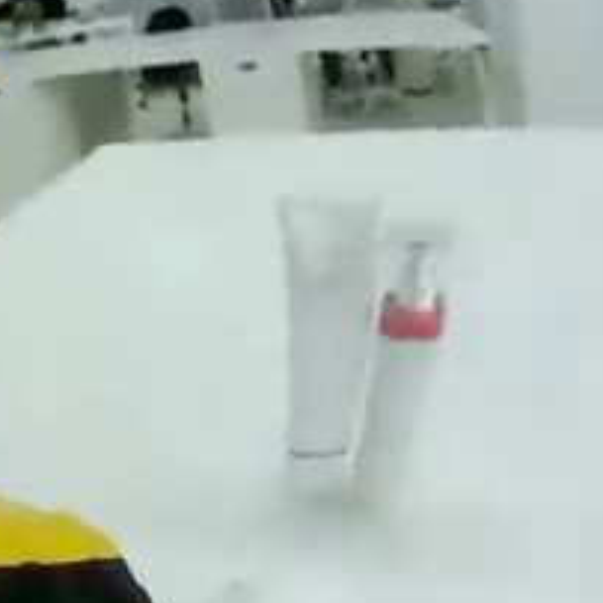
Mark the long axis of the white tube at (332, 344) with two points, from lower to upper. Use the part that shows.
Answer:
(315, 491) and (333, 196)
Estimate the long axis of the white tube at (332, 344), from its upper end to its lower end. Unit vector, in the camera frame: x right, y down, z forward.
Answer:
x=0.01, y=0.92, z=0.39
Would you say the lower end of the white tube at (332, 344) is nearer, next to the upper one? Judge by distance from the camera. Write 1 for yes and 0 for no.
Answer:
0
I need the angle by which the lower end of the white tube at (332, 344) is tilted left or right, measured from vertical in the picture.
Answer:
3° left
